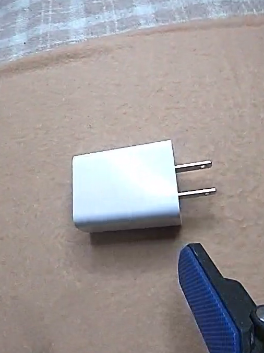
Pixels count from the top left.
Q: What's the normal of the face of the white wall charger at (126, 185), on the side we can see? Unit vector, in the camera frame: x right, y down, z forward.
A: [-0.21, -0.32, -0.92]
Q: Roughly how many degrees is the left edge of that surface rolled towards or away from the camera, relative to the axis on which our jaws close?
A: Away by 21 degrees.
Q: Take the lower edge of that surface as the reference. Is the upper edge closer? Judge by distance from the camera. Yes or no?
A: No.
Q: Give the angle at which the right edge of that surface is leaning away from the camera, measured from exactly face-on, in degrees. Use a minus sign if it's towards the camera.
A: -14
